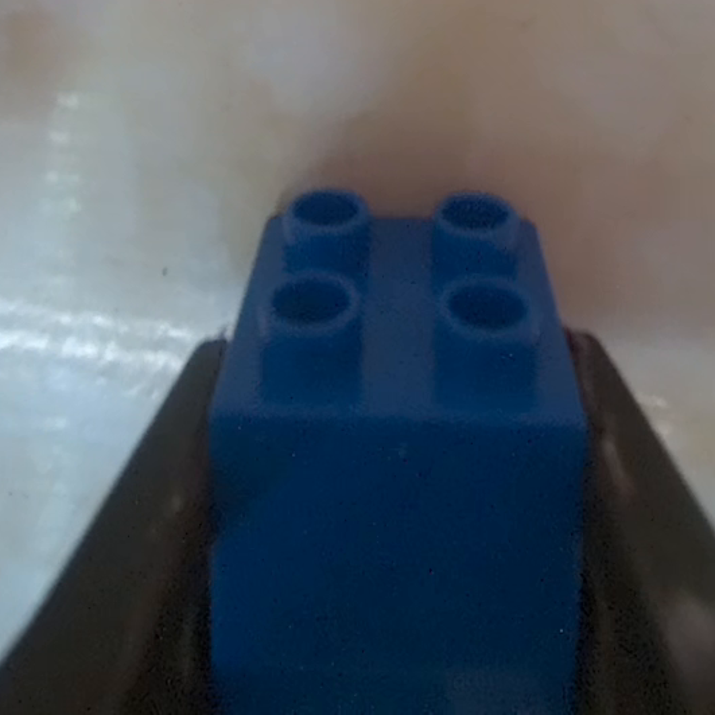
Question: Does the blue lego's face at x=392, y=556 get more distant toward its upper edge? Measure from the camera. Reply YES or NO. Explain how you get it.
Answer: Normal (right, down, forward): [-0.04, 0.47, -0.88]
Result: NO

